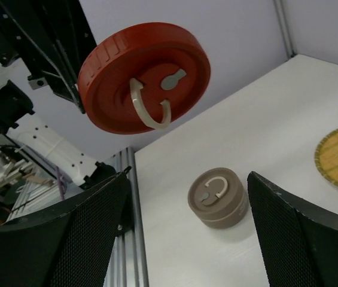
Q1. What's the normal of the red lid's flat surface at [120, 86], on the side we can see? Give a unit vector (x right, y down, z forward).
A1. [0.36, 0.82, -0.44]

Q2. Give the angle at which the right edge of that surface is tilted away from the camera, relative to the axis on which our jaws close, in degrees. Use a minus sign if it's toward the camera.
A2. 24

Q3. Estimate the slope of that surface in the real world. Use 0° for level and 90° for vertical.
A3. 58°.

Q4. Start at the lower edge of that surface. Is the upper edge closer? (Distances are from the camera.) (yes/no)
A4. Yes.

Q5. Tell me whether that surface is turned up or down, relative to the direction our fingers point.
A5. Down.

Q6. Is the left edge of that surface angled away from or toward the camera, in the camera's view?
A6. Toward.

